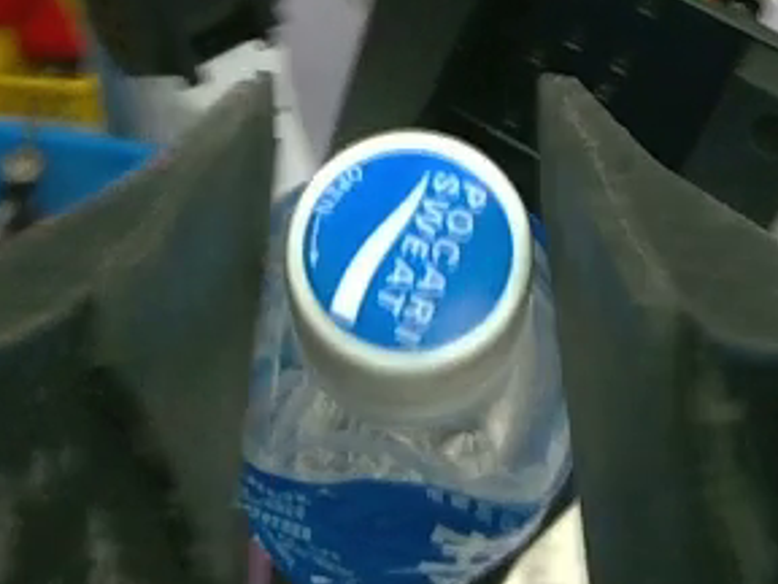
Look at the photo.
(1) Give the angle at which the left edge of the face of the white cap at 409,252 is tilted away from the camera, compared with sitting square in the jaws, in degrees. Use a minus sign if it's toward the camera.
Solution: 0
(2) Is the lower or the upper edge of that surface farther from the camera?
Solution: the upper edge
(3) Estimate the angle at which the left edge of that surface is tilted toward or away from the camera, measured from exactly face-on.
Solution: away from the camera by 3 degrees
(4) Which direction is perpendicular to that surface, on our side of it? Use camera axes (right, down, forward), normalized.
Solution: (-0.07, -0.22, -0.97)
